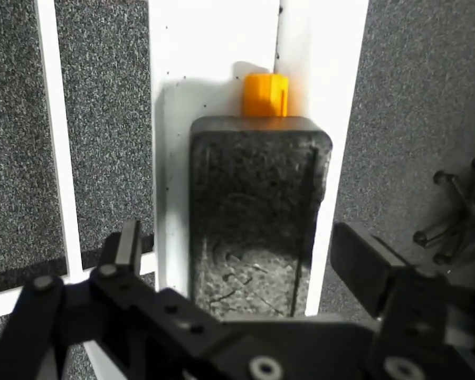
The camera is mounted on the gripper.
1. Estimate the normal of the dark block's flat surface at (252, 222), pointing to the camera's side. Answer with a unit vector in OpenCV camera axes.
(0.17, 0.31, -0.94)
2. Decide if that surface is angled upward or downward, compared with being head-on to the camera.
down
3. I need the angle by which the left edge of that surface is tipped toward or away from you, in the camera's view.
toward by 12 degrees
